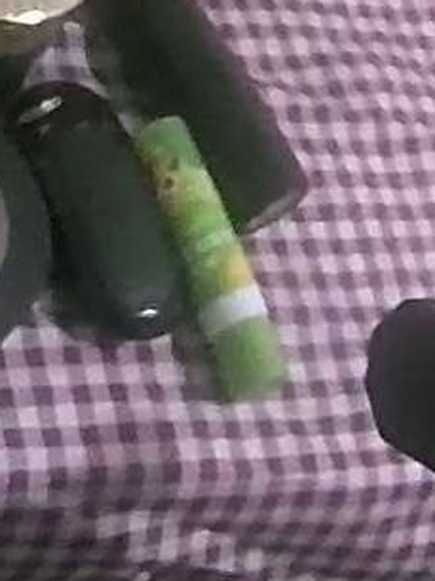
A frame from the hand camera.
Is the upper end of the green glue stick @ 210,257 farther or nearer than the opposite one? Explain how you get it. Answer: Ends: upper 155,113; lower 259,403
Axis, lower to upper (right, down, forward): (-0.35, -0.91, 0.24)
Result: farther
